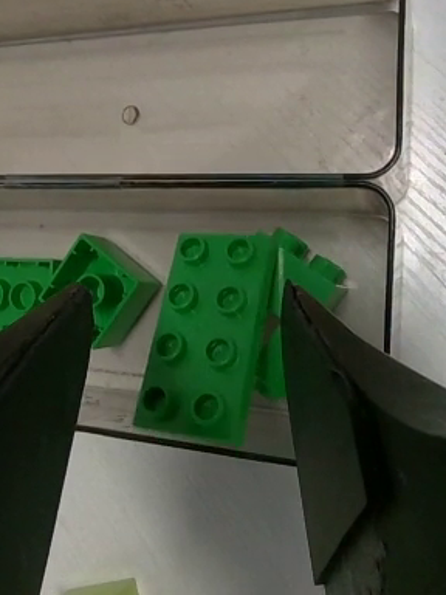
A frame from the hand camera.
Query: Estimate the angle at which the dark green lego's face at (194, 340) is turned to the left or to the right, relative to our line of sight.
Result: 14° to the left
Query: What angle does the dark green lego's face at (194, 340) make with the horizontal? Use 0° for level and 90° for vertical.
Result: 18°
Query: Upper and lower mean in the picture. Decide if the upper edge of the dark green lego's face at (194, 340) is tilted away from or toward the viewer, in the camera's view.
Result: away from the viewer
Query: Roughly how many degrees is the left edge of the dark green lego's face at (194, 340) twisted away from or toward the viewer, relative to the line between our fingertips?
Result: 12° away from the viewer
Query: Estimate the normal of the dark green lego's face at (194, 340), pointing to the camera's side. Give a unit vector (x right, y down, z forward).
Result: [-0.19, -0.30, -0.94]
